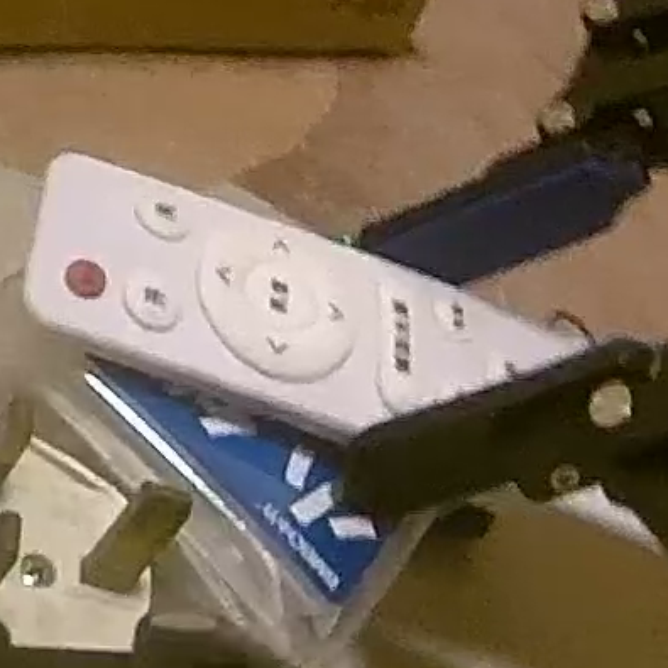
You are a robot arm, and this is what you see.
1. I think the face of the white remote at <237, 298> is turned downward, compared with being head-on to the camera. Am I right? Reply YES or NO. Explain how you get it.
Normal (right, down, forward): x=0.40, y=-0.55, z=-0.73
Result: NO
